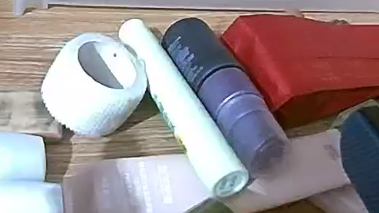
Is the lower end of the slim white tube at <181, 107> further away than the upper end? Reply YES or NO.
NO
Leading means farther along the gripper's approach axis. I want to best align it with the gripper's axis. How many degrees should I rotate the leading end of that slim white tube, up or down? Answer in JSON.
{"turn": "down", "degrees": 11}
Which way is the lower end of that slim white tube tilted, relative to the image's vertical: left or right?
Right.
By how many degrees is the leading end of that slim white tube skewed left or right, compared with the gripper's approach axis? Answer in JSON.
{"direction": "left", "degrees": 17}
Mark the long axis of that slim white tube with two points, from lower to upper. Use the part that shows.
<233, 195> and <130, 18>
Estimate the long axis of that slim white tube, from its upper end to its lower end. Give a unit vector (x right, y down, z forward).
[0.38, 0.63, -0.67]
